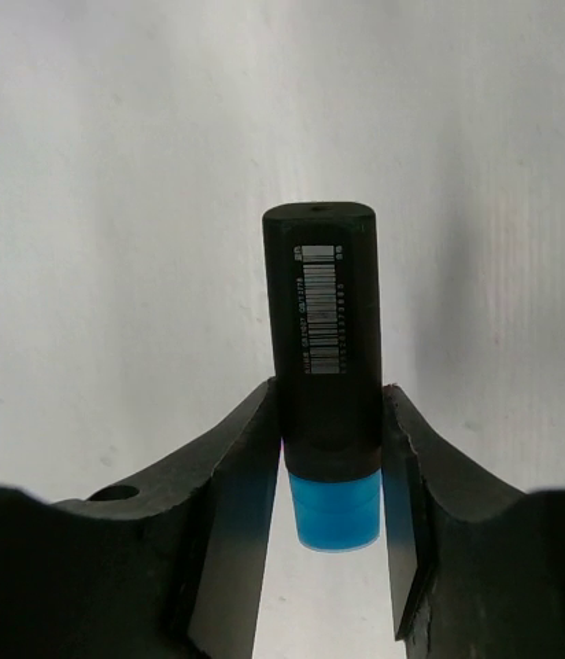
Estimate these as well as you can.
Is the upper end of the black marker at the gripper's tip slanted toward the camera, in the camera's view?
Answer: yes
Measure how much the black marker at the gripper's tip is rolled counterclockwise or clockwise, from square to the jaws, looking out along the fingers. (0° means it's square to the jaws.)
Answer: counterclockwise by 2°
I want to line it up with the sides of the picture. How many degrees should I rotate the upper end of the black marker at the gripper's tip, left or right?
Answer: turn it right by 4°
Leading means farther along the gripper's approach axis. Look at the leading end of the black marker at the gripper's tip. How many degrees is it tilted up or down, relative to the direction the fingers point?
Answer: up by 68°
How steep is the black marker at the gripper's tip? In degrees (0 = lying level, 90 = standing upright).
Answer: 19°
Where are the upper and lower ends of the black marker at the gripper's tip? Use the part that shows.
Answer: column 317, row 203 and column 340, row 549
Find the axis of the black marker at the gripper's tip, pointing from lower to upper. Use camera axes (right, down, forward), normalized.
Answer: (-0.10, -0.88, -0.46)
